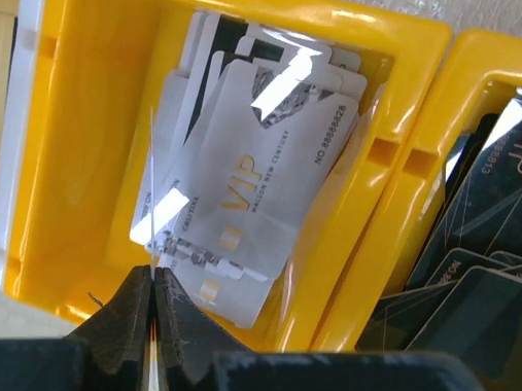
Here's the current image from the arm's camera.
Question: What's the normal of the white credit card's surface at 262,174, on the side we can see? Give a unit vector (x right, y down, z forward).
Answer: [-0.16, 0.23, -0.96]

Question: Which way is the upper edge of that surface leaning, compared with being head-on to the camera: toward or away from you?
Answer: toward me

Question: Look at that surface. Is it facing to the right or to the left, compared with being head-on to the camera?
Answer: to the left

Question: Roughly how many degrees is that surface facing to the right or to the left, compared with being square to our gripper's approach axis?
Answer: to the left by 25°

